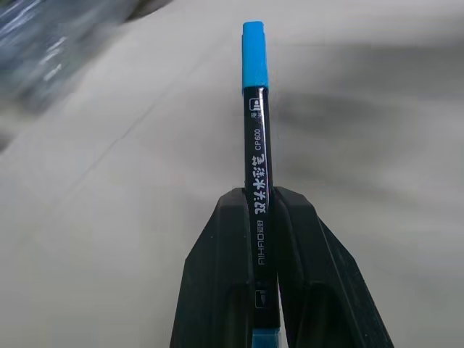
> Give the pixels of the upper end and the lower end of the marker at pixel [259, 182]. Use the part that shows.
[251, 21] and [267, 347]
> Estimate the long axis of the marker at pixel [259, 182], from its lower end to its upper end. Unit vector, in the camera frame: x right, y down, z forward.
x=0.00, y=-0.91, z=0.42
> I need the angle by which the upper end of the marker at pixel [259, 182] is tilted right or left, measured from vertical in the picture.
left by 3°
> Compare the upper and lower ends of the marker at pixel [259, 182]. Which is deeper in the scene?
upper
